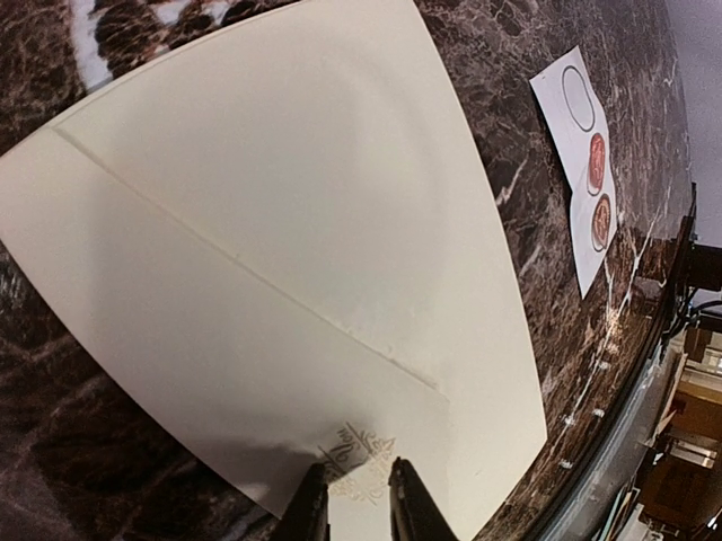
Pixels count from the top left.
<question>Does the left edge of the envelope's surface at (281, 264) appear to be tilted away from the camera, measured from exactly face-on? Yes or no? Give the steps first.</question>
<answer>Normal (right, down, forward): (0.59, 0.15, -0.80)
Result: no</answer>
